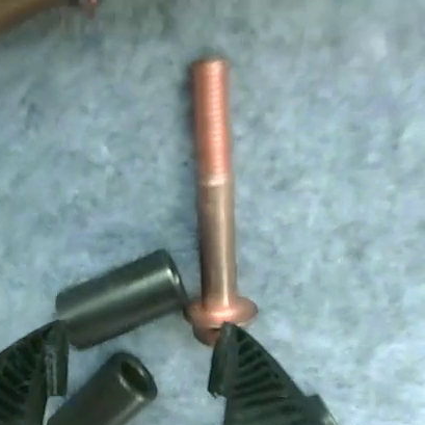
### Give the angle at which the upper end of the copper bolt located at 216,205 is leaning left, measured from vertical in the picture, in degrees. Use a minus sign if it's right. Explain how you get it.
Ends: upper 209,58; lower 223,344
Result: 3

